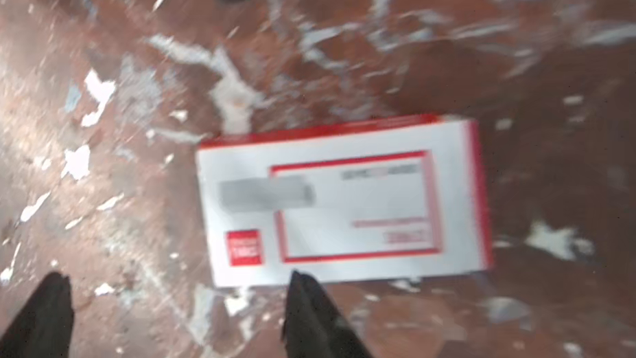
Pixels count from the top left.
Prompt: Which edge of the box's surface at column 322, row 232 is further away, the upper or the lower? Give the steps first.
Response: Normal (right, down, forward): [0.07, 0.31, -0.95]
Result: the lower edge

